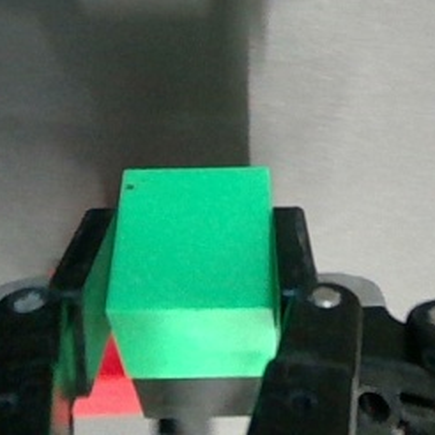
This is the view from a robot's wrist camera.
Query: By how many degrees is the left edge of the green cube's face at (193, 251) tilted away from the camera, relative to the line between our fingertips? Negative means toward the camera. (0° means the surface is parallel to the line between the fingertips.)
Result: 1
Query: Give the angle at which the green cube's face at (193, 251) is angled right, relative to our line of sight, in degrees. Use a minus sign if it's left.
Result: -6
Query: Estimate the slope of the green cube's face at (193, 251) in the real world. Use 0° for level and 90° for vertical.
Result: 89°
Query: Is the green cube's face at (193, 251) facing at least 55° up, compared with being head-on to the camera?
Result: no
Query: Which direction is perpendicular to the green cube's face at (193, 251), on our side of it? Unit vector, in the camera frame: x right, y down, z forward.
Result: (-0.06, -0.58, -0.81)
